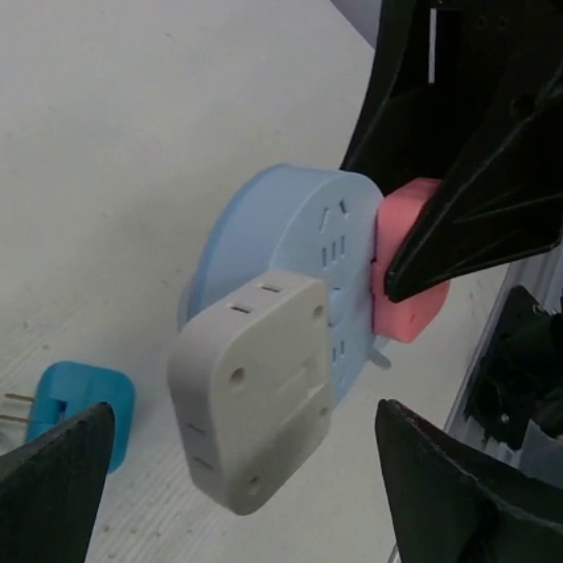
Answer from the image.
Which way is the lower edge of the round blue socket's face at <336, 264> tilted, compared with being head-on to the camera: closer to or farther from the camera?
Farther
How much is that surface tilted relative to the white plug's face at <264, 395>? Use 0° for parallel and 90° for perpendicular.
0 degrees
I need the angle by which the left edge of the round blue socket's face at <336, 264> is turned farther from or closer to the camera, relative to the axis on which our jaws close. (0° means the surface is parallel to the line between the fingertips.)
51 degrees closer
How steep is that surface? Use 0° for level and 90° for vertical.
41 degrees
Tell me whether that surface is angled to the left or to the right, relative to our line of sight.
Right
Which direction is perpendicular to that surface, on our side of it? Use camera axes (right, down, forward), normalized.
(0.80, 0.21, -0.57)
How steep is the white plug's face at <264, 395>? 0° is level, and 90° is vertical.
41 degrees
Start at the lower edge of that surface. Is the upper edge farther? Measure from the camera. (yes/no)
No
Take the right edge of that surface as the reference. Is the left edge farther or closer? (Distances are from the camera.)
Closer
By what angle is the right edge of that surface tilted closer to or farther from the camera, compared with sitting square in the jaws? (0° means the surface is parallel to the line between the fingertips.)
51 degrees farther
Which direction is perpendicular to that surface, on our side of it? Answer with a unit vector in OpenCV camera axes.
(0.80, 0.20, -0.57)
